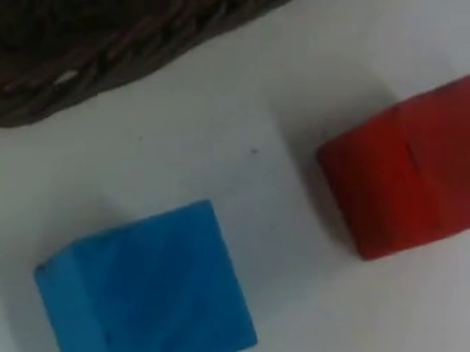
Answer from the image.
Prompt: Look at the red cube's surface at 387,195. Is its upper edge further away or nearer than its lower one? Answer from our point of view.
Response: Nearer.

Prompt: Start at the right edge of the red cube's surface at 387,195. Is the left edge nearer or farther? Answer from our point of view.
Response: Farther.

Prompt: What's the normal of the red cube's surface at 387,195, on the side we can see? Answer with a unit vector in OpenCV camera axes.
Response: (-0.78, 0.31, -0.54)

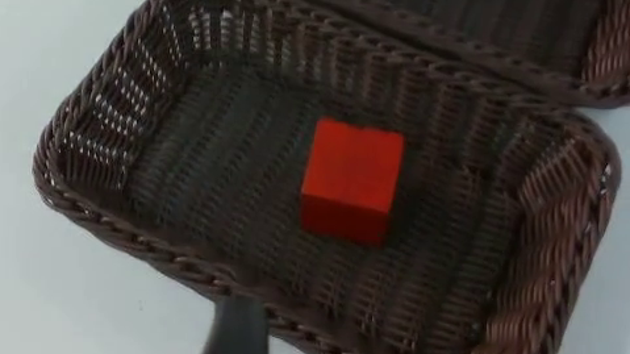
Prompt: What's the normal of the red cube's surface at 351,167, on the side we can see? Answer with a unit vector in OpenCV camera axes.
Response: (0.04, -0.43, -0.90)

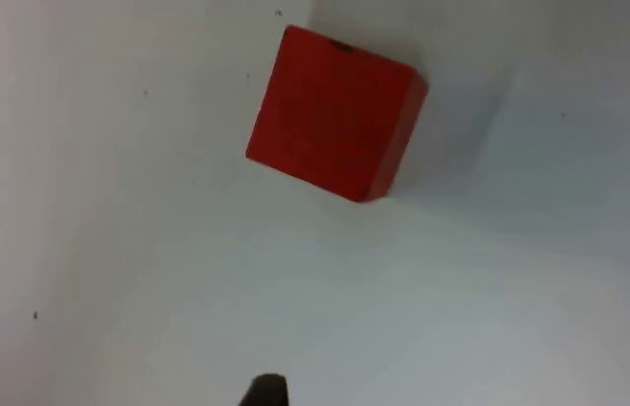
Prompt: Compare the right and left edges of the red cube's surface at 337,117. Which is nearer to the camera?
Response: Right.

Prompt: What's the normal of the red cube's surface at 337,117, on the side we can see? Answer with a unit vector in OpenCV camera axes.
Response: (-0.27, 0.03, -0.96)

